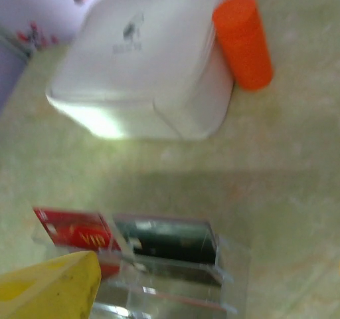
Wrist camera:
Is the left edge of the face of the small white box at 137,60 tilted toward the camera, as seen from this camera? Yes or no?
No
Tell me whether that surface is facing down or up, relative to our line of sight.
Up
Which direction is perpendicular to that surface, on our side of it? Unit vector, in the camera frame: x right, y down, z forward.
x=-0.49, y=-0.37, z=-0.79
